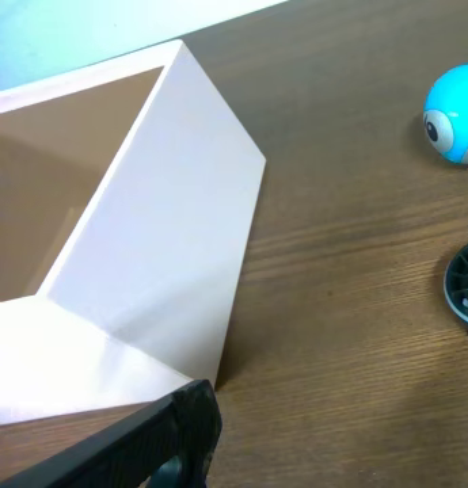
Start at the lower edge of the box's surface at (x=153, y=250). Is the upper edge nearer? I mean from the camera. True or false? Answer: false
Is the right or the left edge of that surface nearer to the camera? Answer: the left edge
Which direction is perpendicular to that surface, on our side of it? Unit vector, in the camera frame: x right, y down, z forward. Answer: (0.82, -0.20, -0.53)
